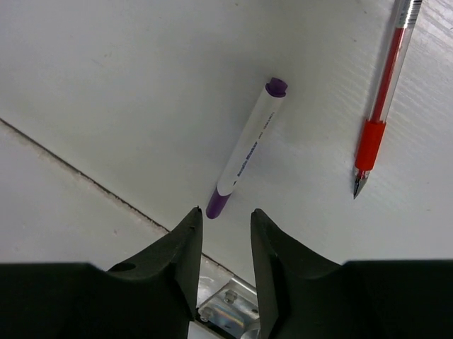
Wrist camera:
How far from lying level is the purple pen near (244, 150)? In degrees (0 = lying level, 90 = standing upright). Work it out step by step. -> Ends: lower (208, 217); upper (281, 80)
Axis, upper to lower (right, down, forward): (-0.36, 0.72, 0.60)
Up: (-0.32, 0.52, -0.79)
Result: 1°.
